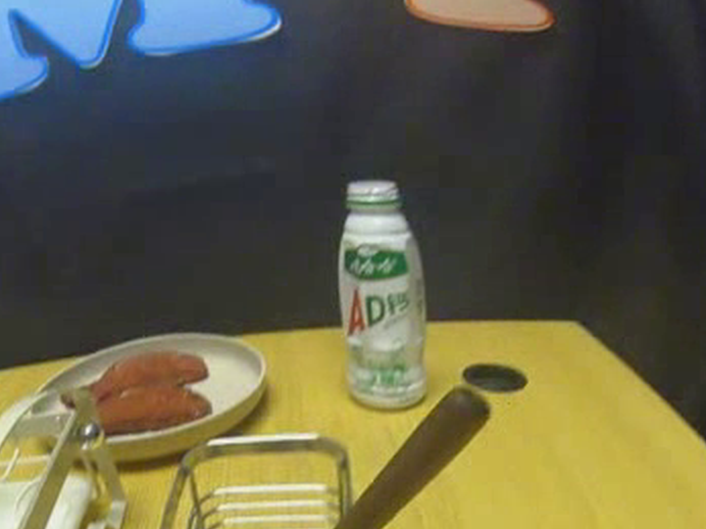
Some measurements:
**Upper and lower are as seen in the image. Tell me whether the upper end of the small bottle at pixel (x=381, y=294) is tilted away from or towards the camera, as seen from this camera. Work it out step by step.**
Ends: upper (x=369, y=180); lower (x=387, y=409)
Axis, lower to upper (right, down, forward): x=-0.06, y=-0.99, z=-0.15
Result: towards the camera

